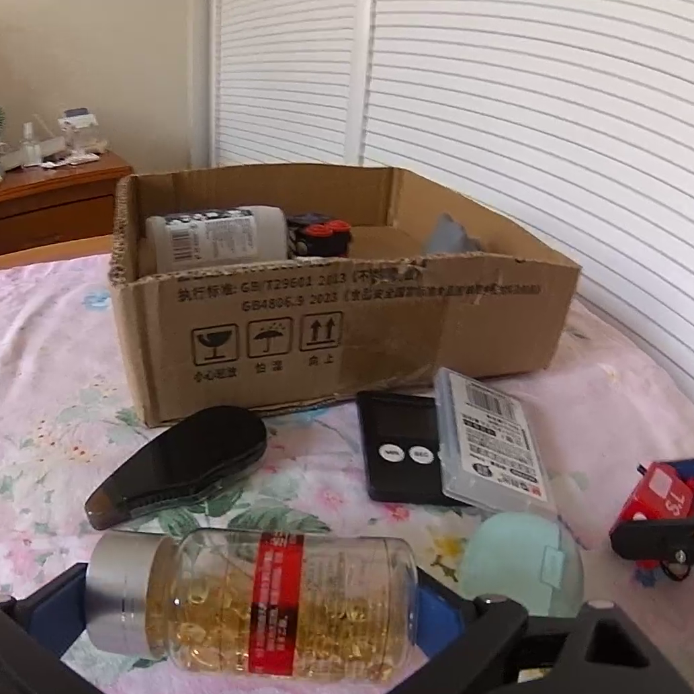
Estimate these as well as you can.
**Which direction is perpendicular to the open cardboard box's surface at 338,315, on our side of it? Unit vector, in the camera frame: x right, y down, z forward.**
(0.37, 0.52, -0.77)

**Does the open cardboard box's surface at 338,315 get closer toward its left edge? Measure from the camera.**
Yes.

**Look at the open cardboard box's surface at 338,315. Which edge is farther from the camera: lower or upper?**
The lower edge.

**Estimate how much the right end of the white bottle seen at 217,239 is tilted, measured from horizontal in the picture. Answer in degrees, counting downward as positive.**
-6

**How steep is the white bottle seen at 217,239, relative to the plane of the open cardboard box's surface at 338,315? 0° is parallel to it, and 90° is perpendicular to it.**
8 deg.

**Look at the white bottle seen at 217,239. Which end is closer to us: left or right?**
The left end.

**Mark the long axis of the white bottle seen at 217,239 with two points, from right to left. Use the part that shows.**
288,233 and 147,248

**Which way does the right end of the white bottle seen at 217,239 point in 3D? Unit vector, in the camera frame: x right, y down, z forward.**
(0.85, -0.14, 0.51)

